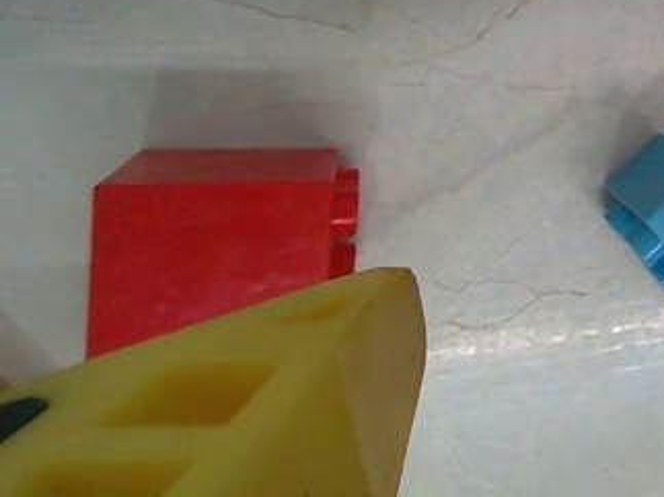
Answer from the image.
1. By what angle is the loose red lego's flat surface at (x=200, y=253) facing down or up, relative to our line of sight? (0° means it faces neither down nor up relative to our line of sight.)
Down by 17 degrees.
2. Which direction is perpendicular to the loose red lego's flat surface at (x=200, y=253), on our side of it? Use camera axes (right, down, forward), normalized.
[-0.03, 0.29, -0.96]
